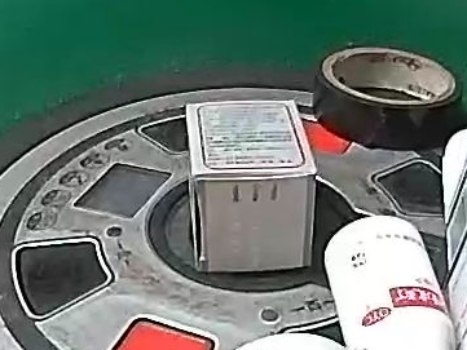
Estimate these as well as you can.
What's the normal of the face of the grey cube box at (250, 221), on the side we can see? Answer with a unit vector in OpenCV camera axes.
x=0.08, y=0.53, z=-0.85
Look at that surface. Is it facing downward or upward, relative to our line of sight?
Down
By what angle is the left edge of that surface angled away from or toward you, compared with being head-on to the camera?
7 deg toward
